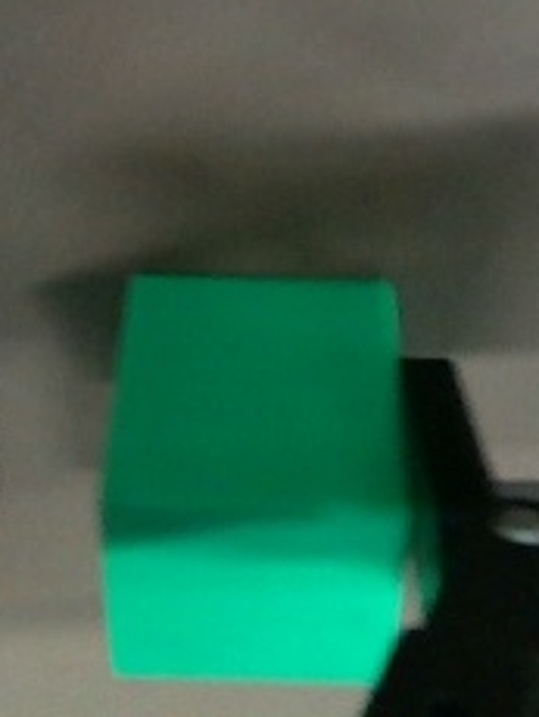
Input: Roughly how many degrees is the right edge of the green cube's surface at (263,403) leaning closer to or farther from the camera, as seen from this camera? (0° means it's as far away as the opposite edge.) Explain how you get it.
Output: Normal (right, down, forward): [0.04, -0.64, -0.76]
Result: Farther from the camera by 2 deg.
